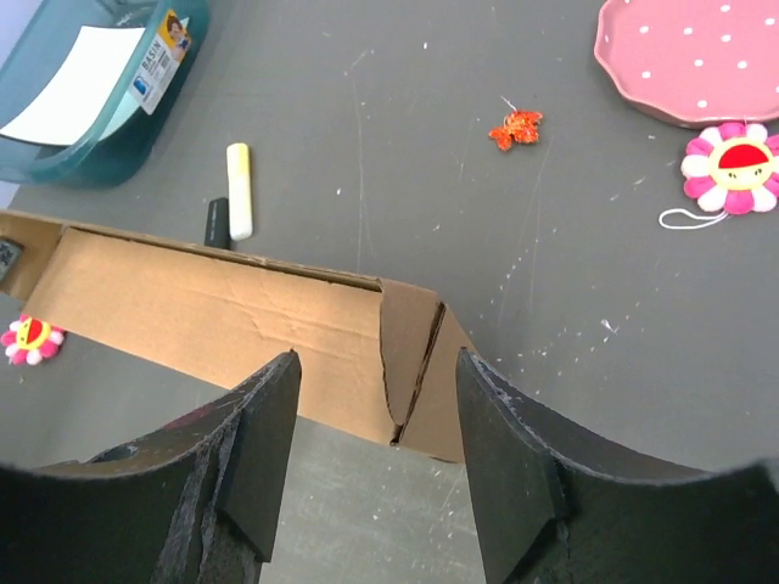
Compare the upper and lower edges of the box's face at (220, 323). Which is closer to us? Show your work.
Normal (right, down, forward): (-0.34, -0.34, -0.88)
Result: lower
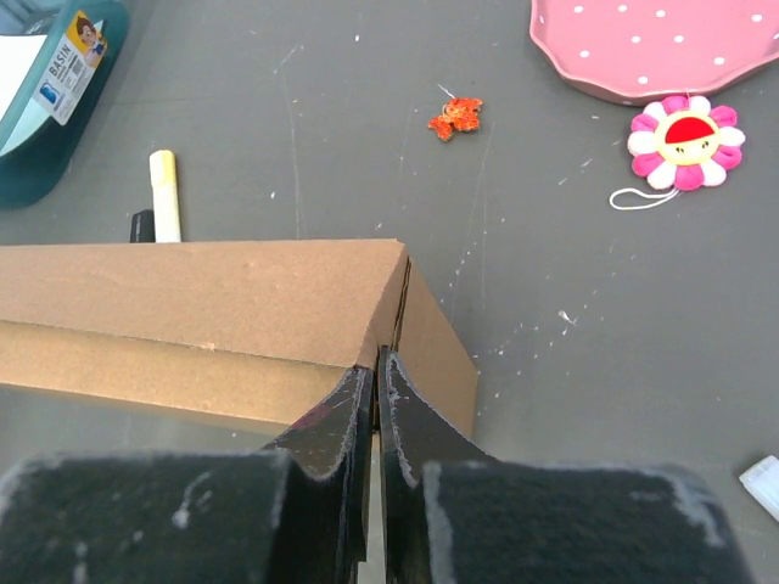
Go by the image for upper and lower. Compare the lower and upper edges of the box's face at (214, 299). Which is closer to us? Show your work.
Normal (right, down, forward): (-0.25, -0.63, -0.73)
Result: lower
